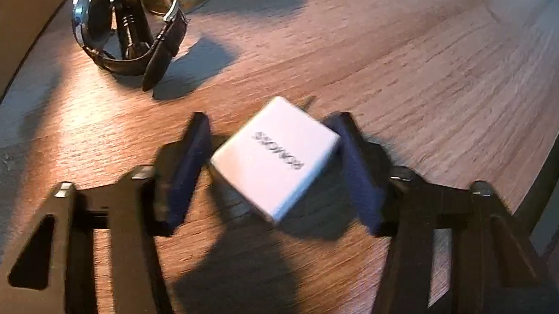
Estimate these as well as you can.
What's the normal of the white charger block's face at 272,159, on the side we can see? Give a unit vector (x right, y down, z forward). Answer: (0.02, -0.39, -0.92)
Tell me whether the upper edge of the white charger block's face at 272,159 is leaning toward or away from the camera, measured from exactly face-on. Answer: away from the camera
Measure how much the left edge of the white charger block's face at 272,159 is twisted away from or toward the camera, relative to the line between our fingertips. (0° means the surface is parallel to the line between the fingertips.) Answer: 0 degrees
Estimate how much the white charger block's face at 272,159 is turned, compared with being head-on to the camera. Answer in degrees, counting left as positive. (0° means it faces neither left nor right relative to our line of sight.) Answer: 0
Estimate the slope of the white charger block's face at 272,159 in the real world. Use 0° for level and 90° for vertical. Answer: 2 degrees
